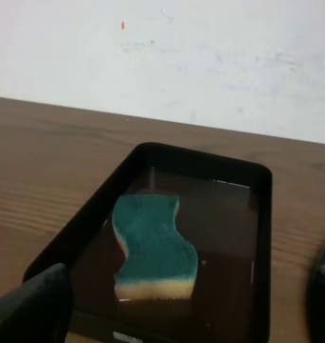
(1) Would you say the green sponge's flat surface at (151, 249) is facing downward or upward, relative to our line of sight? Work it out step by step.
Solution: Normal (right, down, forward): x=0.04, y=-0.84, z=-0.55
Result: Upward
